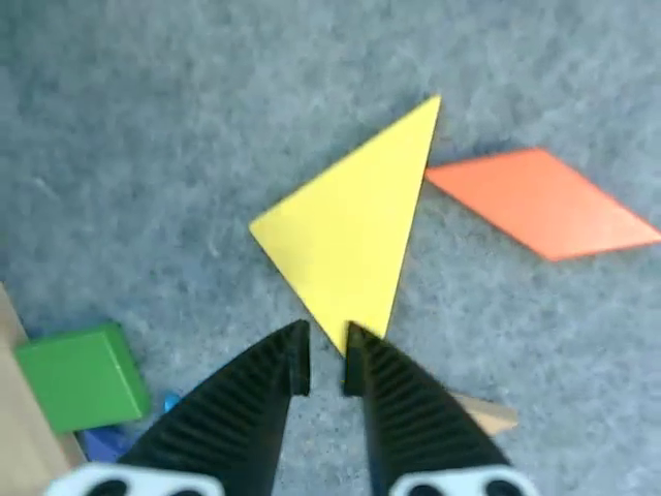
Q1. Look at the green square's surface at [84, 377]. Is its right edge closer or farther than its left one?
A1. closer

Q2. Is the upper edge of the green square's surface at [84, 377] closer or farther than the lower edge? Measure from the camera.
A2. closer

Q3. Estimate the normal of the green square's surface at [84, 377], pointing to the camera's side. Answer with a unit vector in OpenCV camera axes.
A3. (-0.10, 0.29, -0.95)

